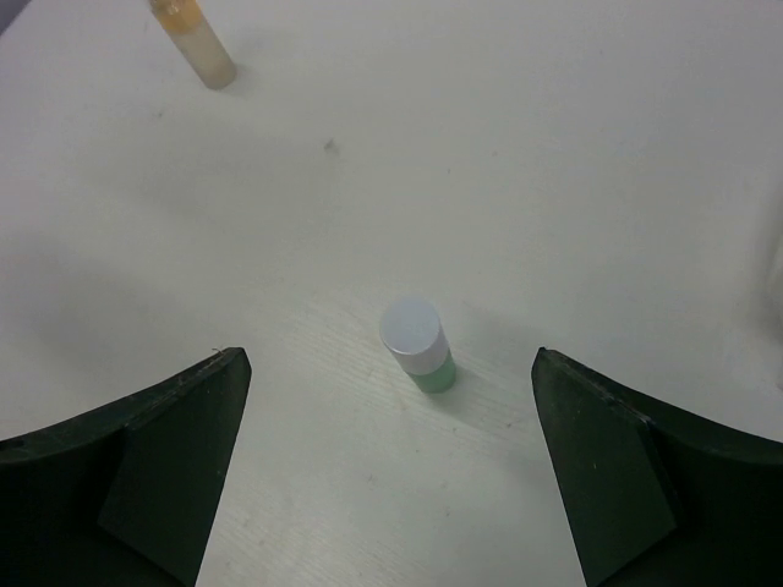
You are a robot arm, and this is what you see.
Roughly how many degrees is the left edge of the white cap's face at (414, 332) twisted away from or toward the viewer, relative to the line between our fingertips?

13 deg away

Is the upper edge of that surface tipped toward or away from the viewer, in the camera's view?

Away

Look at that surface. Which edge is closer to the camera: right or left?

Right

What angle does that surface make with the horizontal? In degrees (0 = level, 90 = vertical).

4 deg

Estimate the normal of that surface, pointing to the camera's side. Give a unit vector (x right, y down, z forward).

x=-0.24, y=-0.36, z=-0.90

